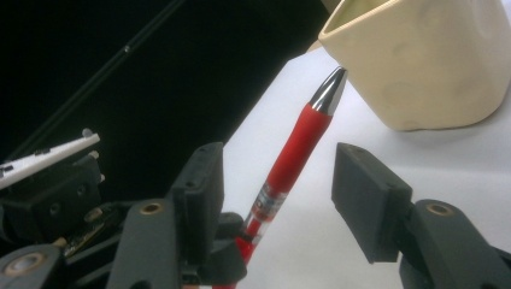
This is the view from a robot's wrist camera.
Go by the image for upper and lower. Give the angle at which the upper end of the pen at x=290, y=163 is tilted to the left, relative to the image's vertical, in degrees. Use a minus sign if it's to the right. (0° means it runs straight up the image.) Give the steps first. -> Ends: upper x=343, y=68; lower x=237, y=256
Result: -29
